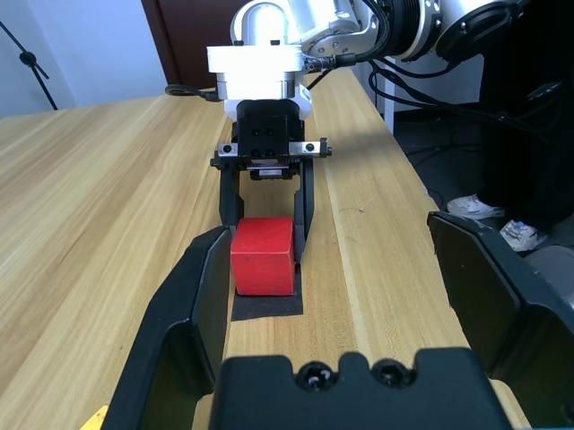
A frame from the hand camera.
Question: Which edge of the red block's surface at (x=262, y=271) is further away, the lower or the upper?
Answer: the lower edge

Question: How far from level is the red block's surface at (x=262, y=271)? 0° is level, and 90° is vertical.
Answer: 84 degrees

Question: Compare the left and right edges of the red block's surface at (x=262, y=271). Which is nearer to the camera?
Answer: the right edge

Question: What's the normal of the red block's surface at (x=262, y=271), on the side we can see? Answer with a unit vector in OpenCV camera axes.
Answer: (-0.08, 0.51, -0.85)

